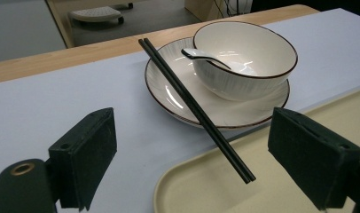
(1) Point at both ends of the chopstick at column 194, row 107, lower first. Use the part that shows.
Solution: column 251, row 182 and column 141, row 38
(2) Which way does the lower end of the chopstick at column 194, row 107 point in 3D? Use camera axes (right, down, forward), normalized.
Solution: [0.49, 0.69, -0.54]
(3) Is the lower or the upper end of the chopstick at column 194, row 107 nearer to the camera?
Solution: lower
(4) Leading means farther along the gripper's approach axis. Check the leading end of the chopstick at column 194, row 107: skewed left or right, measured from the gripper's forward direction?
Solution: left
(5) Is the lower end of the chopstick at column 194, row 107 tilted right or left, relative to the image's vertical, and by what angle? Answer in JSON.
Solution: {"direction": "right", "degrees": 38}
